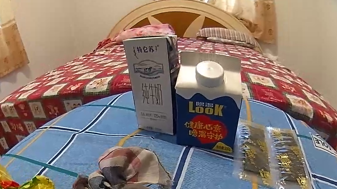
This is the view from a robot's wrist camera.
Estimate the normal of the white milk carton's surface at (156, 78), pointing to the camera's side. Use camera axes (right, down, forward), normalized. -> x=-0.36, y=0.34, z=-0.87
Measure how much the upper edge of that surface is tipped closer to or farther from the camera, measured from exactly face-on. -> Closer to the camera by 17°
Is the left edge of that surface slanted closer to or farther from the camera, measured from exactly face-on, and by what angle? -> Farther from the camera by 25°
